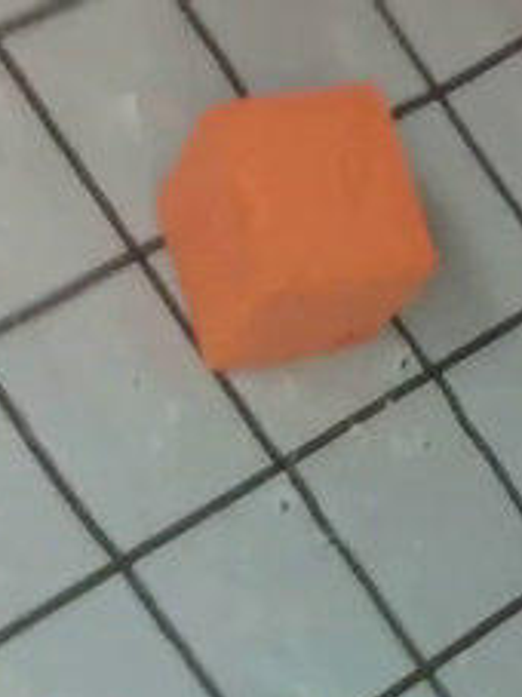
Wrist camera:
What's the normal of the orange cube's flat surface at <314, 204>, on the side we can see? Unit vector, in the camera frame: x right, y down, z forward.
x=0.32, y=-0.37, z=-0.87
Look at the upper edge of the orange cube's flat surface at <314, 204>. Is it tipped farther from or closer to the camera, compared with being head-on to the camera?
Farther from the camera
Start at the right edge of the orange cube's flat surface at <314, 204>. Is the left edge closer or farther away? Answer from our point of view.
Closer
